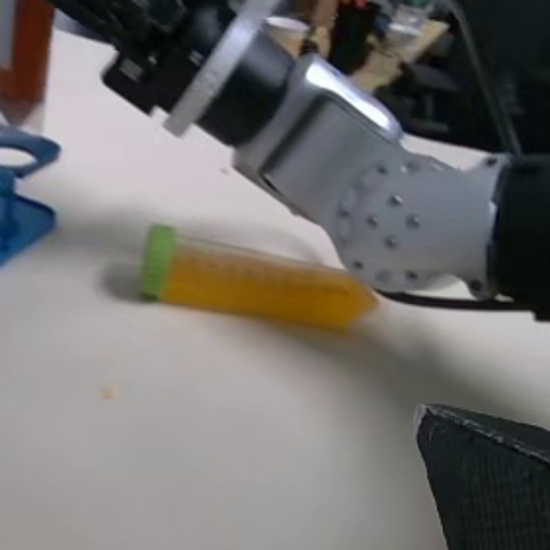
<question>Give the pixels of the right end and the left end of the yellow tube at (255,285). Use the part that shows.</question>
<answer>(373,312) and (143,260)</answer>
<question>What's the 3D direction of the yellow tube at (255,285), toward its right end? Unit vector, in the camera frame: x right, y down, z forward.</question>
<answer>x=0.94, y=0.23, z=0.24</answer>
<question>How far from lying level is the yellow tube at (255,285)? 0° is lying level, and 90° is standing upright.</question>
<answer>4°</answer>
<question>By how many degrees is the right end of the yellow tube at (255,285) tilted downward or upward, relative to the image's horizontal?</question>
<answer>13° down</answer>
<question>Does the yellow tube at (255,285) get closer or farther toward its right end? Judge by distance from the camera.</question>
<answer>Farther</answer>
